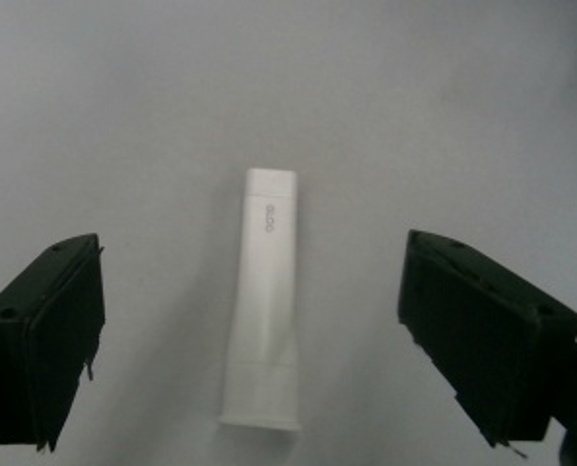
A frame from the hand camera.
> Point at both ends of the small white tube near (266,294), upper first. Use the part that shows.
(271,170) and (260,427)
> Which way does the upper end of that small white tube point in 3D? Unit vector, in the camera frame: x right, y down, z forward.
[0.02, -0.94, 0.35]
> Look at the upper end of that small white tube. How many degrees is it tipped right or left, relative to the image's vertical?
2 degrees right
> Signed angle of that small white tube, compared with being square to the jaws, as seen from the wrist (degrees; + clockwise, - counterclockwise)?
6
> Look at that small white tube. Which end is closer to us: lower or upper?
The lower end
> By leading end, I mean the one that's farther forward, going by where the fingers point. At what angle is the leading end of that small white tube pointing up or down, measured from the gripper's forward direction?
53 degrees up
